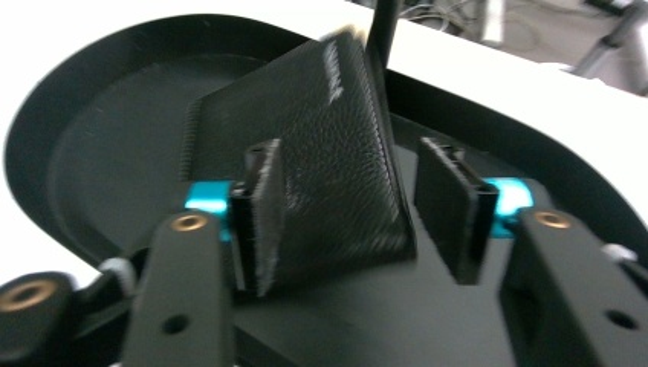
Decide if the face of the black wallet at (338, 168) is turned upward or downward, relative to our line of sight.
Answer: upward
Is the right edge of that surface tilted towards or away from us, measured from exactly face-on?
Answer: towards us
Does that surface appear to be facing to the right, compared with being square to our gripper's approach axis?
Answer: no
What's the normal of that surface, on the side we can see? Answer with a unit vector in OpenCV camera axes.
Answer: (-0.35, -0.35, -0.87)
